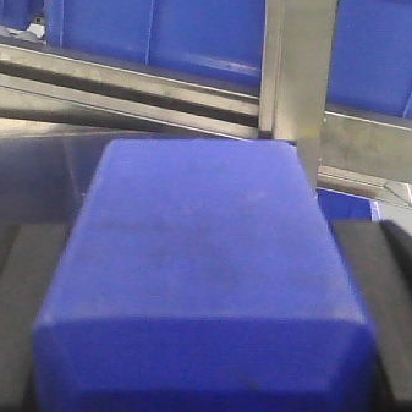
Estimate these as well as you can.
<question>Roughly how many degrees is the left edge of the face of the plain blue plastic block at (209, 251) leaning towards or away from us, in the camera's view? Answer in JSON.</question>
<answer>{"direction": "none", "degrees": 0}</answer>
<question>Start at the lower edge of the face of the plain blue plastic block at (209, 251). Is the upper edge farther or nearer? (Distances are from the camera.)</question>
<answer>farther</answer>
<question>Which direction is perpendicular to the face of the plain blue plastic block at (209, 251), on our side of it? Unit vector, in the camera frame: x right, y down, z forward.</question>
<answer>(-0.01, -0.85, -0.53)</answer>
